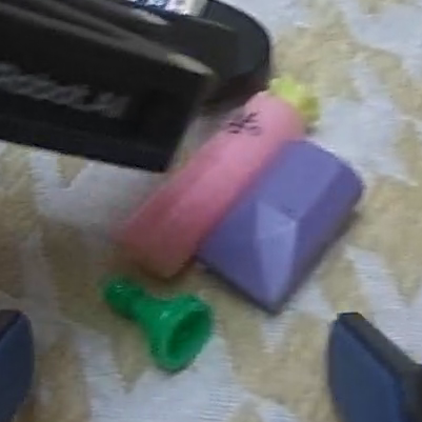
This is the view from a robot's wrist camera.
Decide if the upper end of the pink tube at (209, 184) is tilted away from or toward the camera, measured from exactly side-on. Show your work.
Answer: Ends: upper (283, 99); lower (134, 269)
Axis, lower to upper (right, down, forward): x=0.62, y=-0.72, z=0.31
Result: Away
